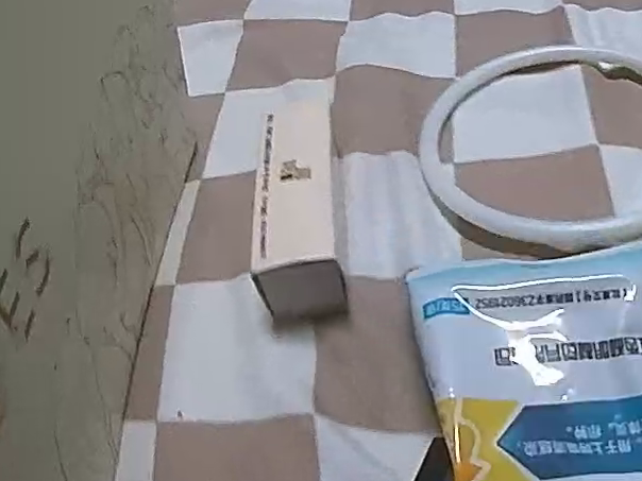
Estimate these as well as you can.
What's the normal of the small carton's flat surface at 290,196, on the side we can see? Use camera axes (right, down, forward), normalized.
(-0.17, -0.64, -0.75)
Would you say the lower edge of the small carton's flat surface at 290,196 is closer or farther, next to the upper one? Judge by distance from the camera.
Closer
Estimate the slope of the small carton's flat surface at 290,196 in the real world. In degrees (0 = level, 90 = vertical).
1°
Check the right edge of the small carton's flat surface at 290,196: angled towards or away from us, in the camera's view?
Towards
